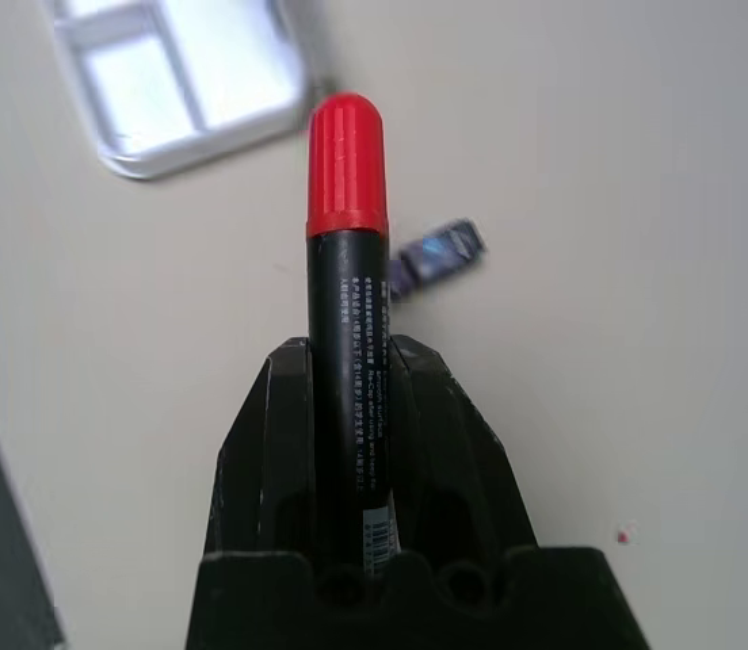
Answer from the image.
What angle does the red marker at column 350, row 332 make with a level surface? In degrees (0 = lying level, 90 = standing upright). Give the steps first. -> Ends: upper column 341, row 94; lower column 359, row 573
Axis, lower to upper (right, down, forward): x=-0.04, y=-0.99, z=0.10
Up: x=0.11, y=-0.13, z=-0.99
Result: 1 deg.
